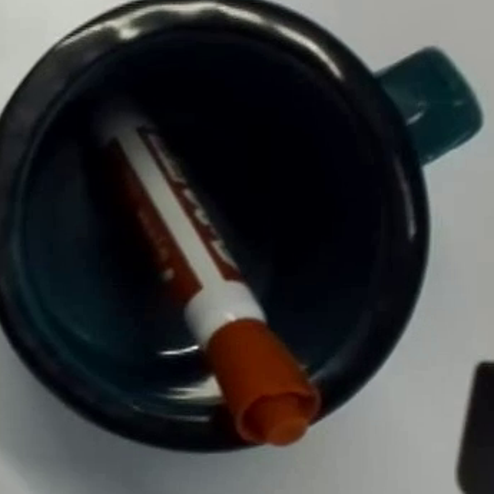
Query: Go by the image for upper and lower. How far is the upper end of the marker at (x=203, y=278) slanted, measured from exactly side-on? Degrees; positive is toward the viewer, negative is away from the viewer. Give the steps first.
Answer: Ends: upper (x=117, y=119); lower (x=292, y=442)
Axis, lower to upper (right, down, forward): (-0.39, -0.66, 0.64)
Result: -41
